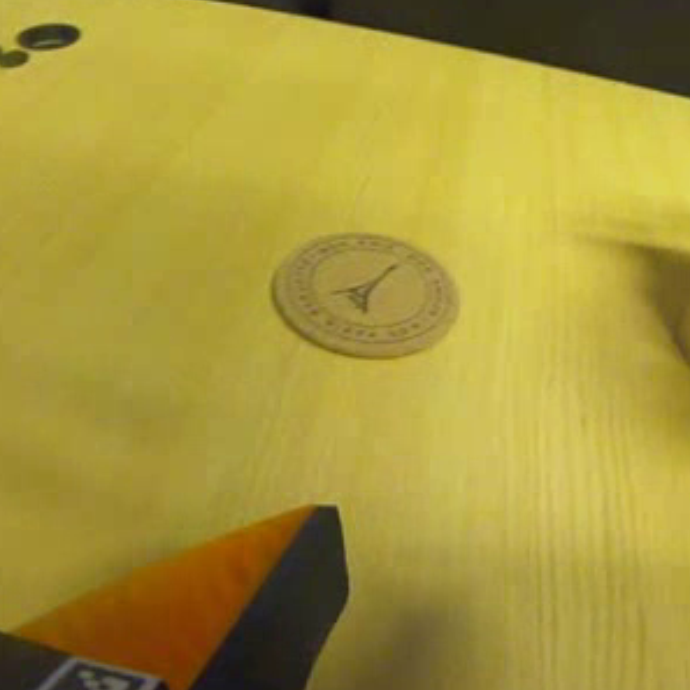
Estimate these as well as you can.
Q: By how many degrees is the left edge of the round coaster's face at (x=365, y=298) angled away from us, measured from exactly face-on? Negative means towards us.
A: -8
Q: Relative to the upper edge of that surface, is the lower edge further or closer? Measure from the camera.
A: Closer
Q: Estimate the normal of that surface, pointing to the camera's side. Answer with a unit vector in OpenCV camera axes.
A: x=0.07, y=-0.63, z=-0.78
